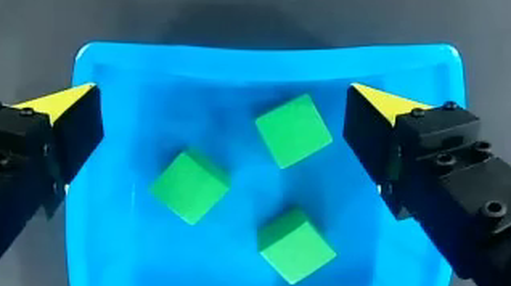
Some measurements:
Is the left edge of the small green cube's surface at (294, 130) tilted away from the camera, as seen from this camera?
no

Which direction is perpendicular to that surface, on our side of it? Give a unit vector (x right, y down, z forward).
[0.10, 0.09, -0.99]

